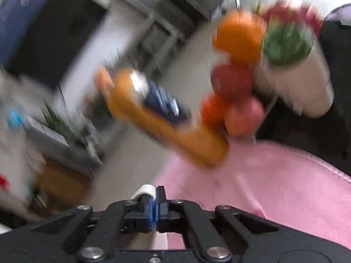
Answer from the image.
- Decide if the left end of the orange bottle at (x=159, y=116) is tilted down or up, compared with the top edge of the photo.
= up
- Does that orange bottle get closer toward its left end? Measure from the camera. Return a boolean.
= true
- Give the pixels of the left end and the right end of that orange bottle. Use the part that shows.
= (x=96, y=73) and (x=221, y=161)
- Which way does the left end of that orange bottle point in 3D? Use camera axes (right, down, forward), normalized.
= x=-0.75, y=-0.53, z=-0.40
